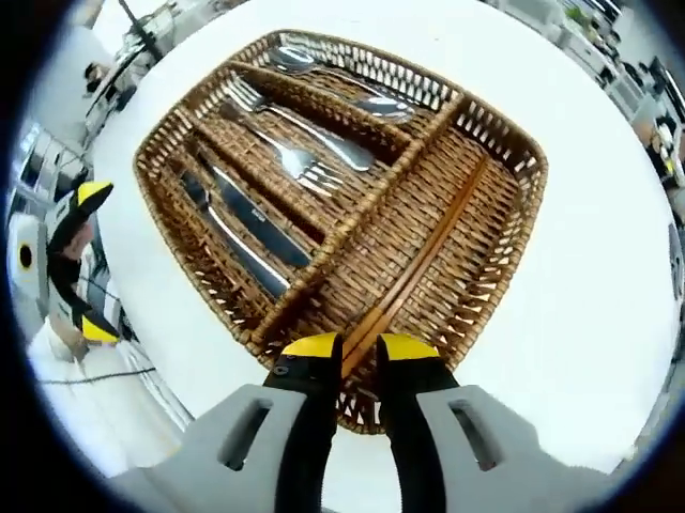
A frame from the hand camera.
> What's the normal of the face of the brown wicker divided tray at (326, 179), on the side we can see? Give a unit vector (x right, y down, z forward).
[-0.09, -0.14, -0.99]
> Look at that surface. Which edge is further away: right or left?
Left.
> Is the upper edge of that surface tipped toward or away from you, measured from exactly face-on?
Away.
